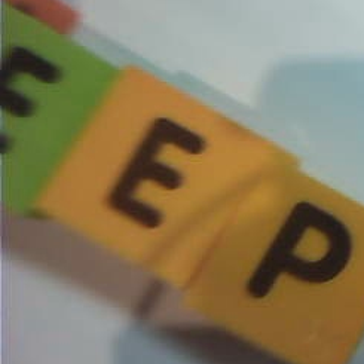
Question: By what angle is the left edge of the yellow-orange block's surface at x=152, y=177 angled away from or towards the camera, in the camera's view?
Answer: 21 deg away from the camera

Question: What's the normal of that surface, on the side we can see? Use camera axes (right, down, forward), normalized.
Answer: [-0.32, -0.06, -0.94]

